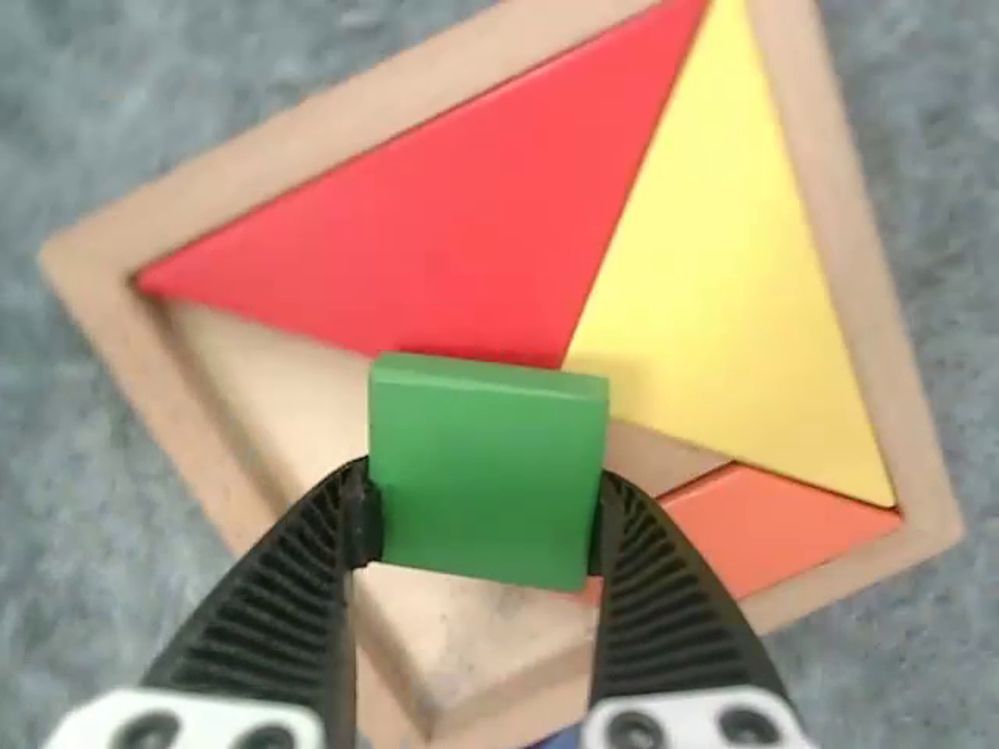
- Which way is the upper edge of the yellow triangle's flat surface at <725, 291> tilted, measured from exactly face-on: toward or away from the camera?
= toward
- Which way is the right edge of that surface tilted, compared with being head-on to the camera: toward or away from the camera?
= away
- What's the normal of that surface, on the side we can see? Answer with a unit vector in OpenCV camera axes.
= [0.10, 0.25, -0.96]
